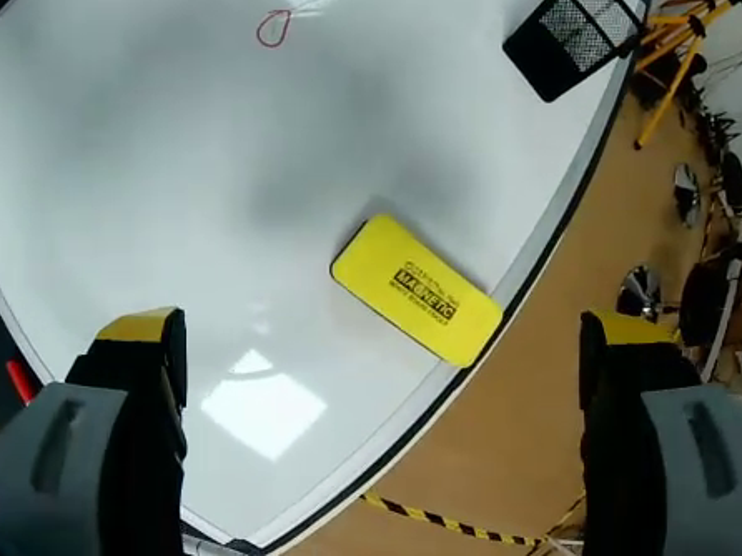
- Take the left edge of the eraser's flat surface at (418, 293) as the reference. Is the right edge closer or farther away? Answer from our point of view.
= farther away
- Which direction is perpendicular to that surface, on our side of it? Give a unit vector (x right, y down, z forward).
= x=0.18, y=0.03, z=-0.98
